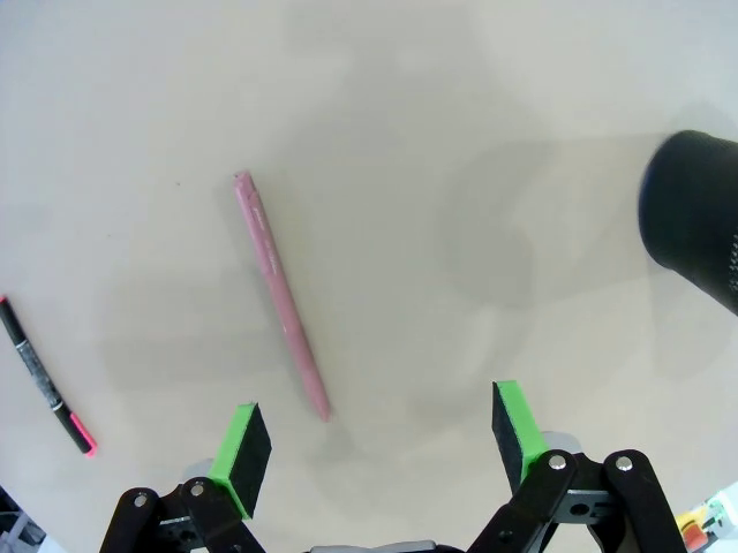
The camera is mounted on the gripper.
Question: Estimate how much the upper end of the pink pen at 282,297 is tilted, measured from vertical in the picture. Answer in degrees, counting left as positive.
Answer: 19

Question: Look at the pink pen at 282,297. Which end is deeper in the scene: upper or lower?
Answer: lower

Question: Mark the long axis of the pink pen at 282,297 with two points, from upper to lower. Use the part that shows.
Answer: 241,172 and 327,420

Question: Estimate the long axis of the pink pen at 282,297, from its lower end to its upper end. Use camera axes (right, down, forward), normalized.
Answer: (-0.23, -0.90, -0.37)

